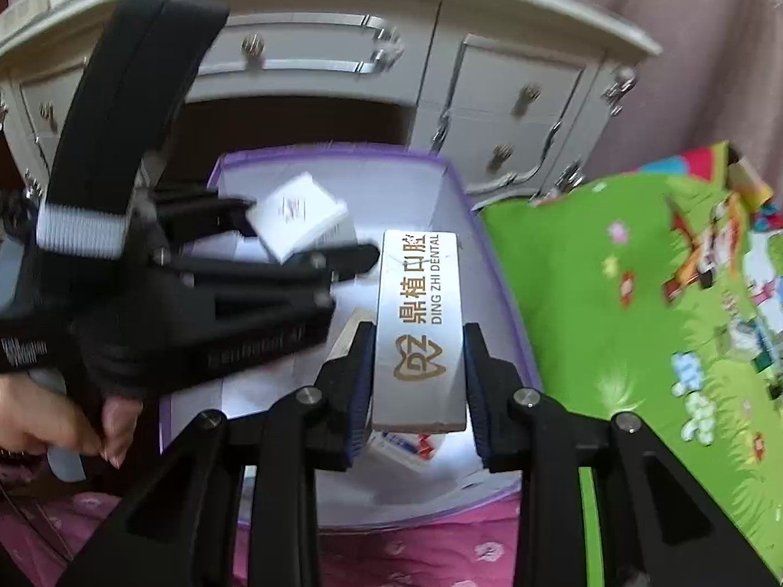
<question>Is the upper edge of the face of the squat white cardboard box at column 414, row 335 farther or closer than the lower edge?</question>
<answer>farther</answer>
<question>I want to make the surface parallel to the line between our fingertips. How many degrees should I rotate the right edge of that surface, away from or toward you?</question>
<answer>turn it toward me by 2 degrees</answer>
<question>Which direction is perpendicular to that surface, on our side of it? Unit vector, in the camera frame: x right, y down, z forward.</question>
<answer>(-0.03, -0.49, -0.87)</answer>
